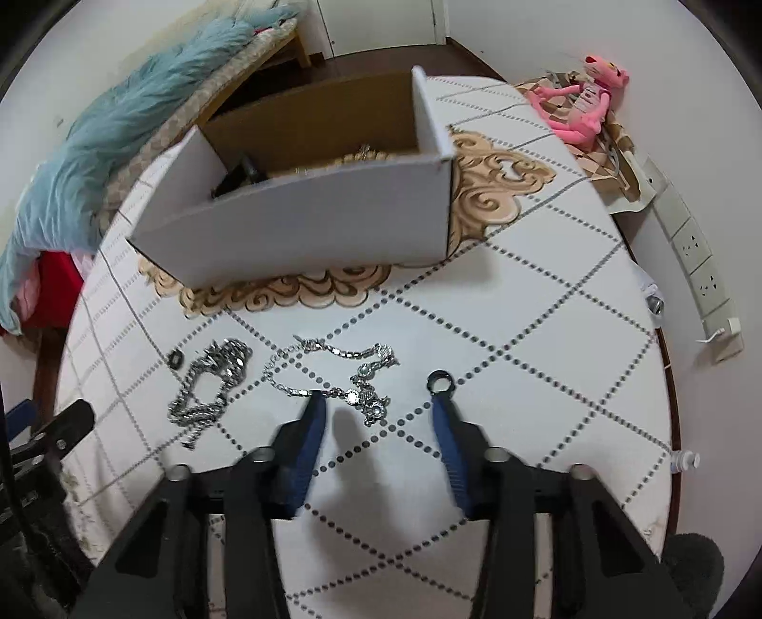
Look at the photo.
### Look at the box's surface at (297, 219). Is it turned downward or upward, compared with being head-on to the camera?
down

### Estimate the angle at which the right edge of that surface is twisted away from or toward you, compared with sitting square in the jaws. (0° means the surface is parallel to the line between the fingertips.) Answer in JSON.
{"direction": "away", "degrees": 1}

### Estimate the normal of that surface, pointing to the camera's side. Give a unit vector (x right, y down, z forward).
[0.02, 0.91, -0.42]

